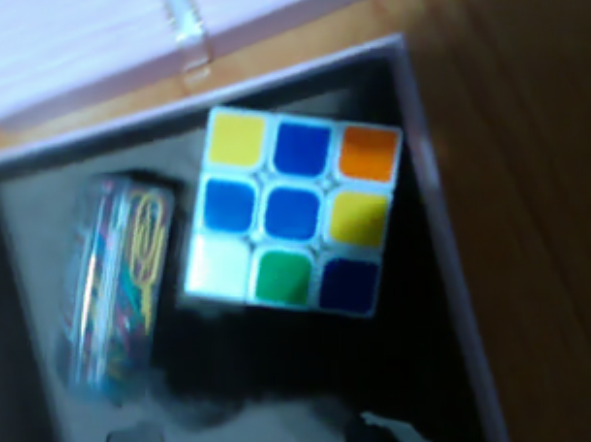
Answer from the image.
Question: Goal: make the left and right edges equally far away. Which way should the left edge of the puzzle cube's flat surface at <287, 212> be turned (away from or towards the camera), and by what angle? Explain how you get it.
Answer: Normal (right, down, forward): x=0.07, y=0.00, z=-1.00
Result: turn it away from the camera by 3 degrees

